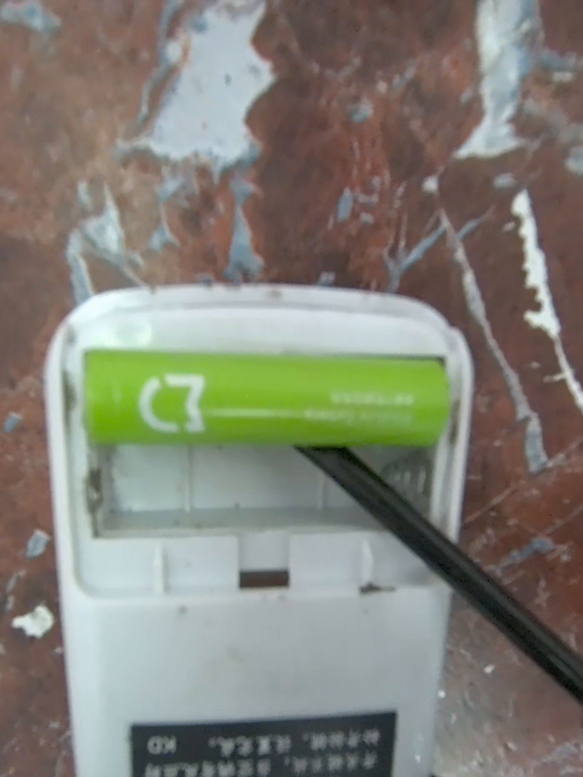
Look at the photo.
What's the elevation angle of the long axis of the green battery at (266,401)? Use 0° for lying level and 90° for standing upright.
3 deg.
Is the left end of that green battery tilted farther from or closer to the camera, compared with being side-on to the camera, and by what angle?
5 deg closer.
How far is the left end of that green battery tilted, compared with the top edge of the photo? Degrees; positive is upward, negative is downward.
2
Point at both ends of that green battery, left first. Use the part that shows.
(83,395) and (449,406)
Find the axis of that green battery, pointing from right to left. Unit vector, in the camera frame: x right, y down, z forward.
[-0.99, -0.03, -0.13]
